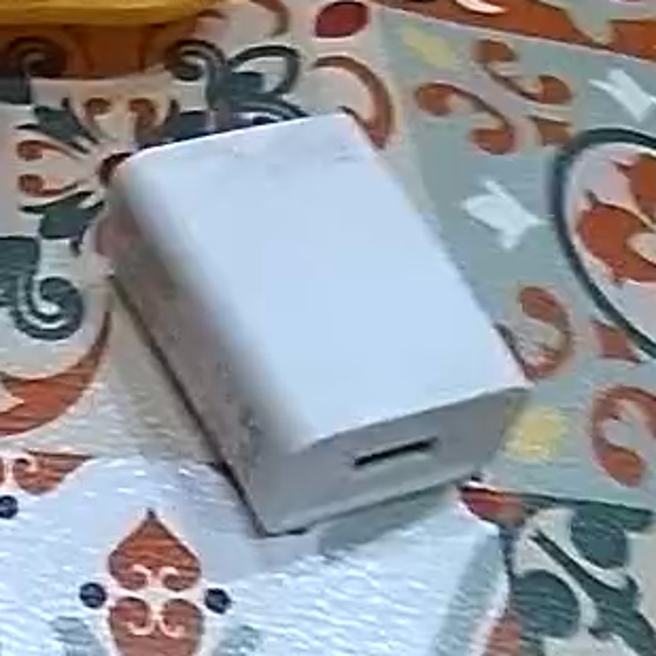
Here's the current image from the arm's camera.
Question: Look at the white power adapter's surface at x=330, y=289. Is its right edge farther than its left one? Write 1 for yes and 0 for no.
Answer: 1

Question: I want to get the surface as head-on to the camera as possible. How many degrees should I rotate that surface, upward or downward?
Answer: Turn it 38° down.

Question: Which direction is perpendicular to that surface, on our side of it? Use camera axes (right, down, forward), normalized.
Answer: [0.22, -0.58, -0.78]

